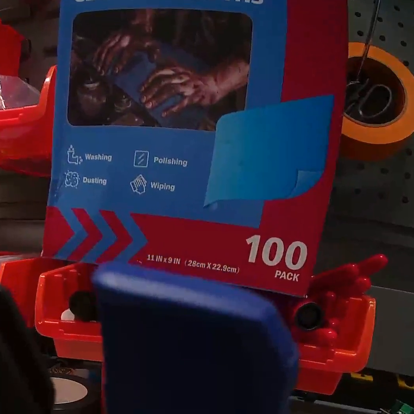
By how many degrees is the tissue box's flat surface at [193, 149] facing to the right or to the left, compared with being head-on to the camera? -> to the left by 4 degrees
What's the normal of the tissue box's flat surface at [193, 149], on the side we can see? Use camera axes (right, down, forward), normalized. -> (-0.03, -0.04, -1.00)
